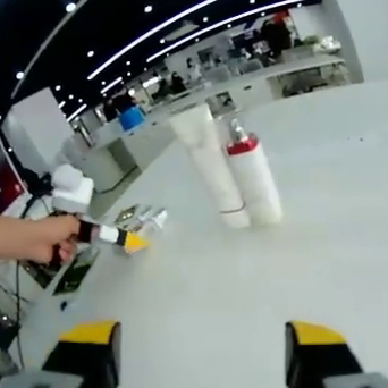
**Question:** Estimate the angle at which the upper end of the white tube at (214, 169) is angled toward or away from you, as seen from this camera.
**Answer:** 22 degrees toward me

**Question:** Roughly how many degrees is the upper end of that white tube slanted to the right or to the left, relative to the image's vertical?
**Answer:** 23 degrees to the left

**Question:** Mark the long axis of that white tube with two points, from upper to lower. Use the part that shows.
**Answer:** (187, 110) and (239, 229)

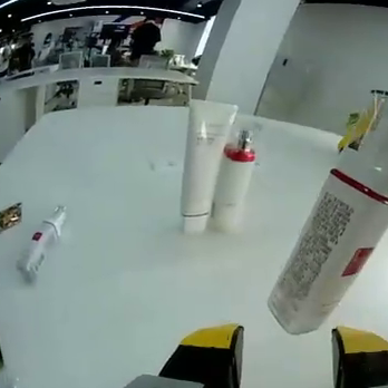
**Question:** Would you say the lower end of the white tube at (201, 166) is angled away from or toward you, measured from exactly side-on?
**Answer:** Away from me

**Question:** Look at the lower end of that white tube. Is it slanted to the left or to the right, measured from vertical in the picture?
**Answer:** To the left

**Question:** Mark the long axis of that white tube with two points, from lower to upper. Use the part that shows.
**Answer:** (193, 233) and (214, 101)

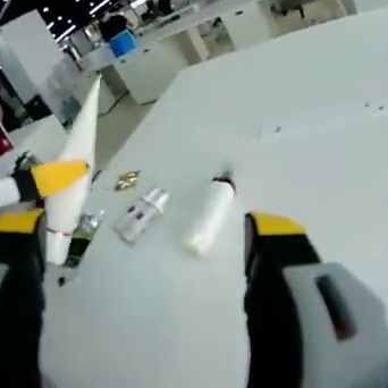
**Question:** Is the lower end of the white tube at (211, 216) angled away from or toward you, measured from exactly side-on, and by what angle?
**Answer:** 21 degrees toward me

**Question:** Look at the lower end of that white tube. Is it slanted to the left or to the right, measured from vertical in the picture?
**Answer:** To the left

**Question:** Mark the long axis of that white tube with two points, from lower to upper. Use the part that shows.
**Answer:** (194, 254) and (227, 178)

